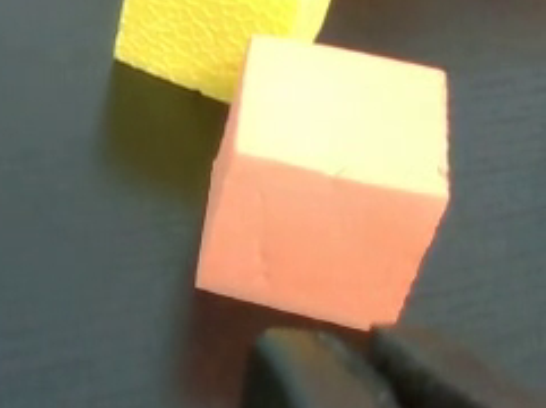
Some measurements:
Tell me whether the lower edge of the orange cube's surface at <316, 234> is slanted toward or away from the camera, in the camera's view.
away
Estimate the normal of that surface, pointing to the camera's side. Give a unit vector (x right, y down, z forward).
[-0.12, 0.61, -0.78]
